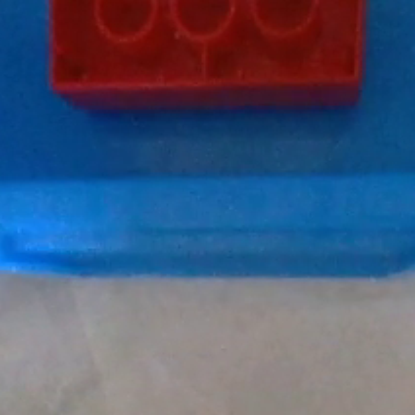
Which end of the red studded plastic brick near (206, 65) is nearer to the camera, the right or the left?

the right end

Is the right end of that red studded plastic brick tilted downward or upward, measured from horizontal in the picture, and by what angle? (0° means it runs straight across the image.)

0°

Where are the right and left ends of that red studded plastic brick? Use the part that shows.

(361, 66) and (50, 64)

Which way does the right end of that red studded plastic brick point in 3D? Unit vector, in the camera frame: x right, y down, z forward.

(0.99, 0.03, -0.13)

